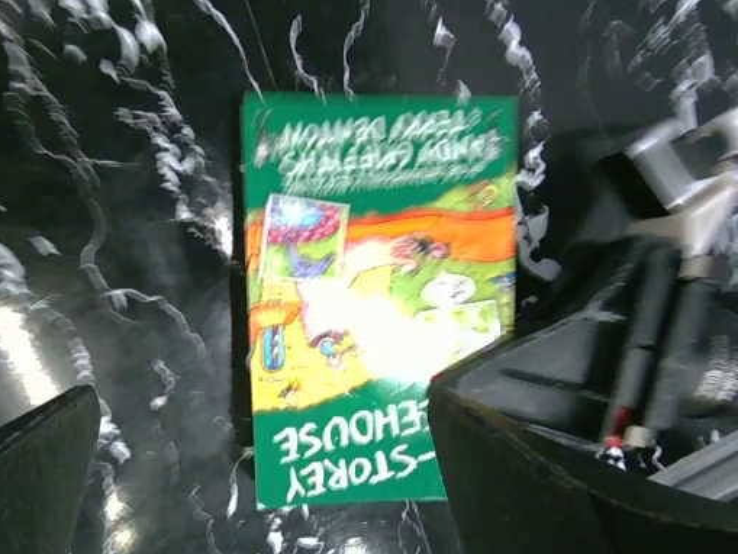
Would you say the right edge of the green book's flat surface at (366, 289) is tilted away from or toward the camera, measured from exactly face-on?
away
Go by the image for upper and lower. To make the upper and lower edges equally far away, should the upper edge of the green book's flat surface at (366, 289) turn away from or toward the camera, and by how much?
turn it away from the camera by 3°
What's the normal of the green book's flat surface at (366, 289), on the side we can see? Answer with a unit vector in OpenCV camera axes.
(0.28, 0.04, -0.96)
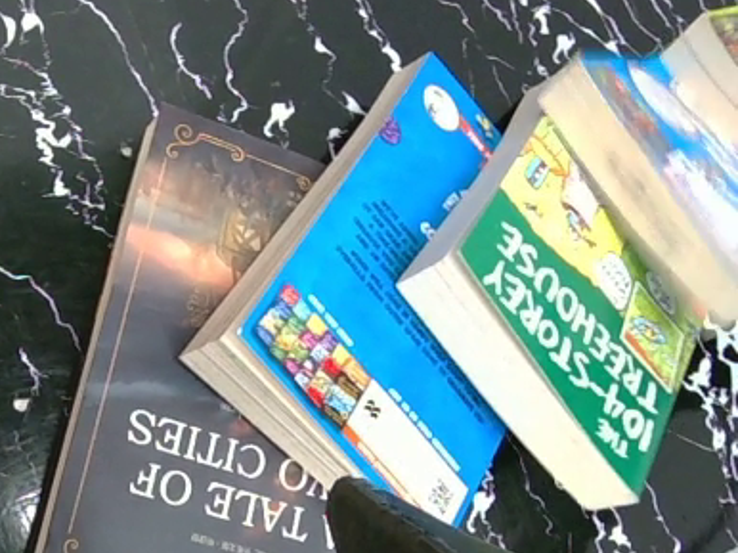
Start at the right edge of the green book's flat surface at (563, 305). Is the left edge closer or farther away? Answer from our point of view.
closer
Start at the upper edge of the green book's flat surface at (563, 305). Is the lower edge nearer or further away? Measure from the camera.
nearer
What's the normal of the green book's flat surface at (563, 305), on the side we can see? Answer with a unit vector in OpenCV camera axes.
(0.67, -0.33, -0.66)
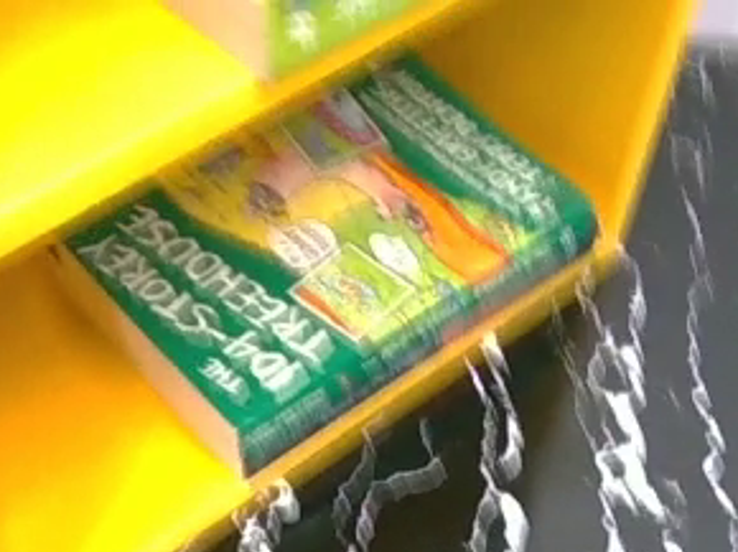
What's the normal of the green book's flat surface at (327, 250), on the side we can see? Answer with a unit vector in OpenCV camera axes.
(0.08, -0.67, -0.74)
